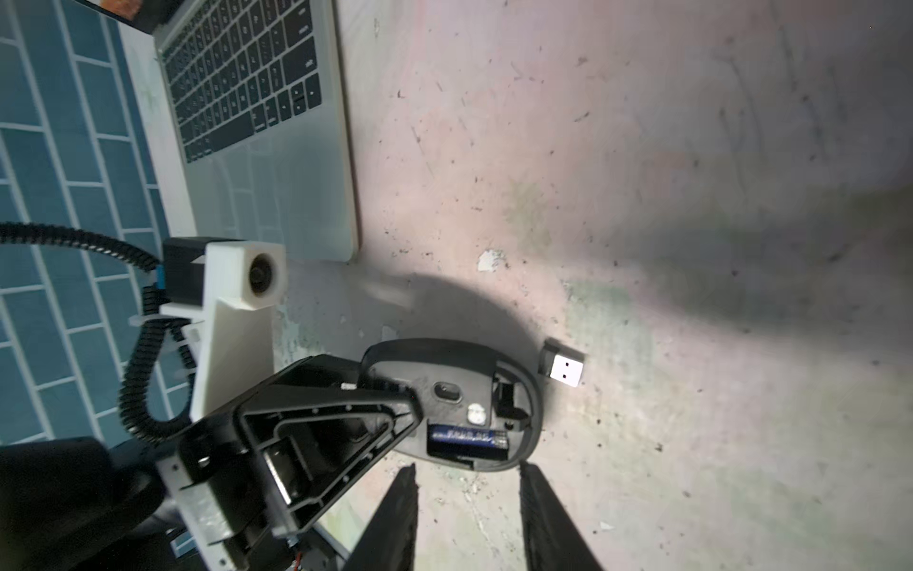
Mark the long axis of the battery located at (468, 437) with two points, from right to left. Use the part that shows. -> (508, 441) and (428, 432)
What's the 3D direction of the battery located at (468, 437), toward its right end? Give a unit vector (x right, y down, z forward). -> [0.98, 0.01, -0.22]
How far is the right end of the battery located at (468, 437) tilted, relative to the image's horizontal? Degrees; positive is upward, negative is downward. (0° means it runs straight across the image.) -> -6
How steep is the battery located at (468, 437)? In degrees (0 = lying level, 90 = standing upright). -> 24 degrees
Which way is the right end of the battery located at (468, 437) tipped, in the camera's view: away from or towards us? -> Towards
